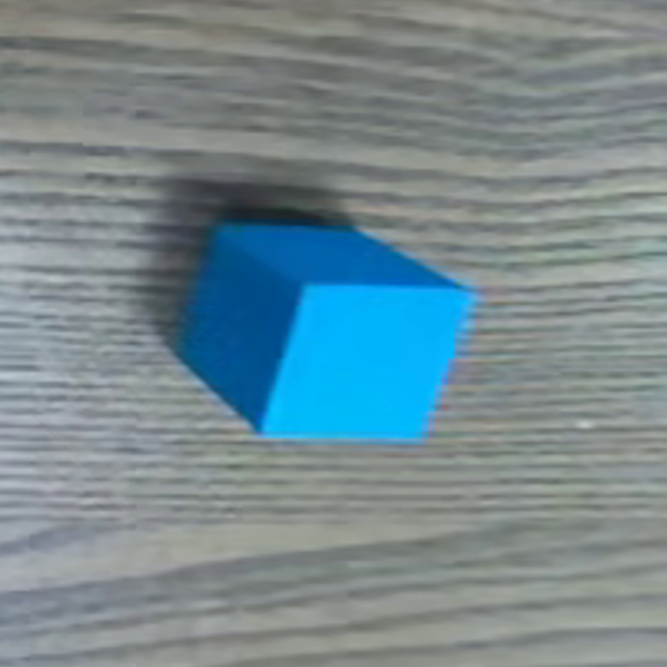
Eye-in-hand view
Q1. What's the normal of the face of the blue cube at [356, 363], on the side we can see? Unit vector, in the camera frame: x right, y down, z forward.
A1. (0.50, 0.39, -0.78)

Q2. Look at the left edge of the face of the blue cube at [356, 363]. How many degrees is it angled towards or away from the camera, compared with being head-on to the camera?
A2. 34 degrees towards

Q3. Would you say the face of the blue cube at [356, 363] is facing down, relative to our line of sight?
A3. yes

